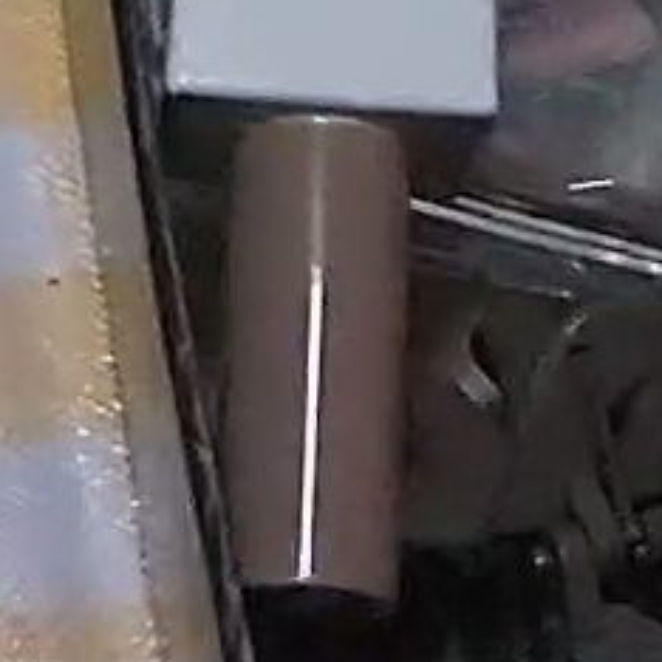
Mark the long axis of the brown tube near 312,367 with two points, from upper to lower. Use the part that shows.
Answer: 313,117 and 312,615
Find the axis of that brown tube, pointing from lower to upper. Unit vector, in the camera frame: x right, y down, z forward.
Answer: [0.00, -0.94, 0.33]
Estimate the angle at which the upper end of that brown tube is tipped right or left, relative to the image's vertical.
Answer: 0 degrees
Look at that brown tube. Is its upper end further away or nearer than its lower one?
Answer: Further away
